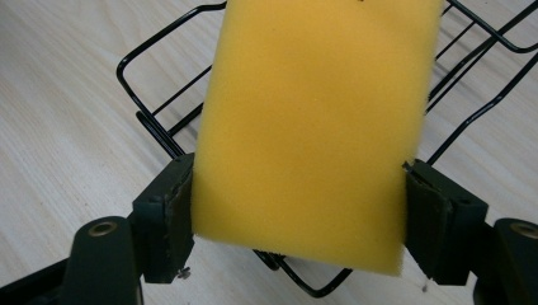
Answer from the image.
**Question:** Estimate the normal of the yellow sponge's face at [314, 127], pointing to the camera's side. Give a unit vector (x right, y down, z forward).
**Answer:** (0.00, -0.02, -1.00)

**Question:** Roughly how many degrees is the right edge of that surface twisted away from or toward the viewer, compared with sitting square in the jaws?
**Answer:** 0°

